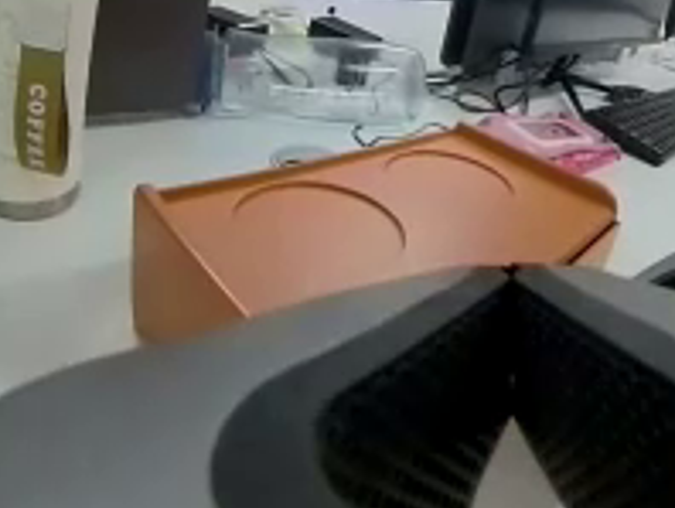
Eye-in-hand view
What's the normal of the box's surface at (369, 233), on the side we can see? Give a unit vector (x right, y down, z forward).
[0.14, -0.79, -0.59]
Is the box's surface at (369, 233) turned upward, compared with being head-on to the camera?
yes
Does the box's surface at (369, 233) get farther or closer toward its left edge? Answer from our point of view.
closer
